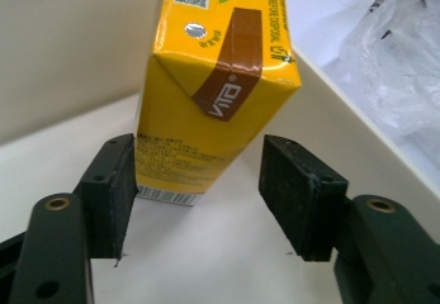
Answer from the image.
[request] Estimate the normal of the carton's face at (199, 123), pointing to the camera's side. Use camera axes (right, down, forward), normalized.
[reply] x=-0.04, y=0.86, z=-0.50
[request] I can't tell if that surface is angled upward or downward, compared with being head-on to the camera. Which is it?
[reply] downward
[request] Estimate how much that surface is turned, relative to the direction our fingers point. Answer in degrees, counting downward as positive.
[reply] 43
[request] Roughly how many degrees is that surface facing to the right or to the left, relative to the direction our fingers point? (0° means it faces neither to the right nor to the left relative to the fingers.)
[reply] to the left by 10°
